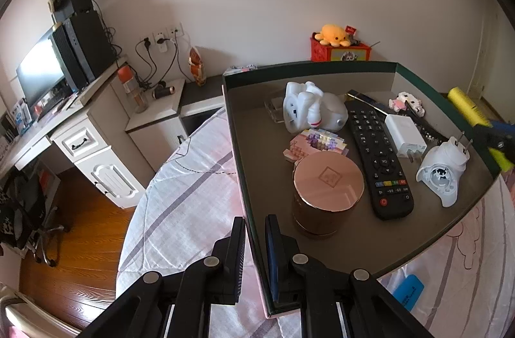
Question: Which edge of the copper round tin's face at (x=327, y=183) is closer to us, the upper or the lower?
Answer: Lower.

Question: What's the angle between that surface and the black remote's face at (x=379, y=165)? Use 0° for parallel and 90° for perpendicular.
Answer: 2°.

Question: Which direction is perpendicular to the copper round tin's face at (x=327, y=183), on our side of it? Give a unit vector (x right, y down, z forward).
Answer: (-0.10, -0.57, -0.82)

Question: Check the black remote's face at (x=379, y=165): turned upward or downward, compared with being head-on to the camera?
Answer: Up.

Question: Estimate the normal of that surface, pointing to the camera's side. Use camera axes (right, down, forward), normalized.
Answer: (-0.14, -0.56, -0.81)

